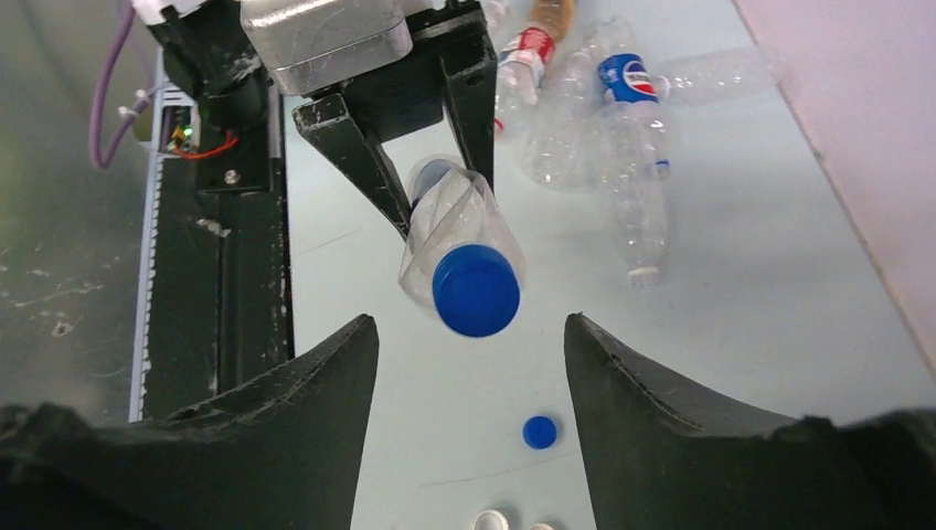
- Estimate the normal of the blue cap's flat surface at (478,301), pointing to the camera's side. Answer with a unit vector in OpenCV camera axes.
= [0.09, 0.13, -0.99]
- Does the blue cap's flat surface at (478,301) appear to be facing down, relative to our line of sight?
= Yes
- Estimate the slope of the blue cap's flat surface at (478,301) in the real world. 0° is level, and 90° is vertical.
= 31 degrees
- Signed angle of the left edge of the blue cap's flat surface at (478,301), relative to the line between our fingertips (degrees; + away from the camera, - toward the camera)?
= -6
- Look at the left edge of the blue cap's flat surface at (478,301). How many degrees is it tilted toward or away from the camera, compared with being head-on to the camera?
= Toward the camera by 7 degrees
